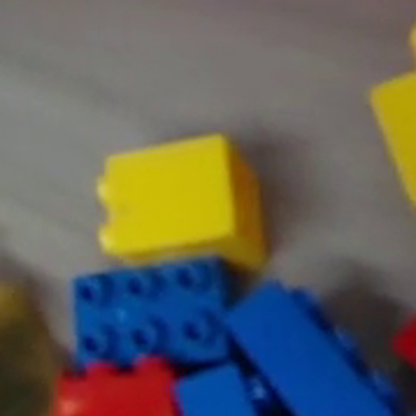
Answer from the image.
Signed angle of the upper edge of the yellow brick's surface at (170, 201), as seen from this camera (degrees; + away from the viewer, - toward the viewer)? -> 23
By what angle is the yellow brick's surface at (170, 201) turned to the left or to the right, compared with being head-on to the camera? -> 23 degrees left
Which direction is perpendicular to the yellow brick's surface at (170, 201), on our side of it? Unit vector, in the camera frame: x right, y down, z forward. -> [-0.33, -0.35, -0.87]
